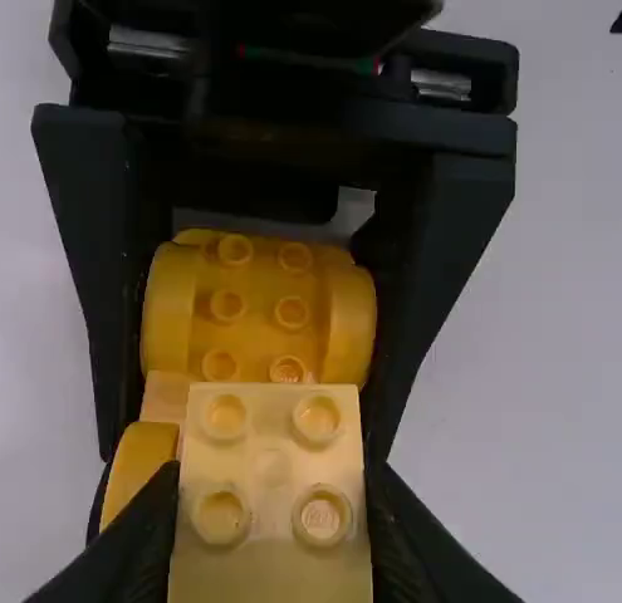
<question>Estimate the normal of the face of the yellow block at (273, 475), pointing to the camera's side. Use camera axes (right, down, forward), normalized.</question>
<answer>x=0.08, y=-0.51, z=-0.85</answer>
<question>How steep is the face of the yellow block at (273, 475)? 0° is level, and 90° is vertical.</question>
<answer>6 deg</answer>
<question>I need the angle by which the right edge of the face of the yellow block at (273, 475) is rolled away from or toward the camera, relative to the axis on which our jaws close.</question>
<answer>away from the camera by 1 deg</answer>
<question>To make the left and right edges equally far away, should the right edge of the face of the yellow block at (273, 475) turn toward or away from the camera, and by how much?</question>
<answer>turn it toward the camera by 1 deg</answer>
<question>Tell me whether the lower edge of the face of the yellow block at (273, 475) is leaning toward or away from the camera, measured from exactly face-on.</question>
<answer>toward the camera</answer>
